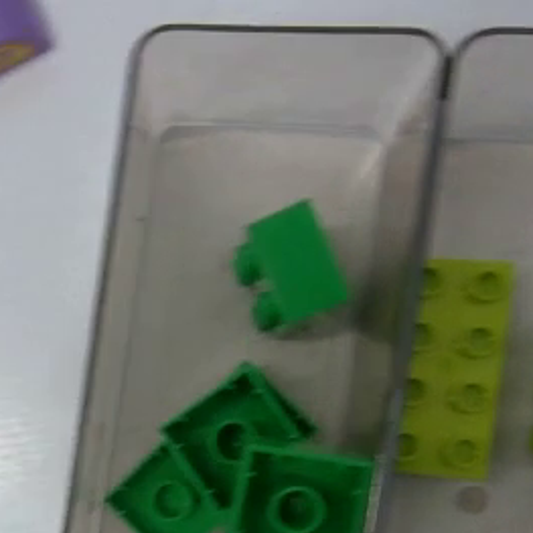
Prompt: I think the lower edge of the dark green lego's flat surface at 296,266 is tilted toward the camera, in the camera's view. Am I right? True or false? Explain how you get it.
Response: Normal (right, down, forward): (0.08, -0.26, -0.96)
Result: True.

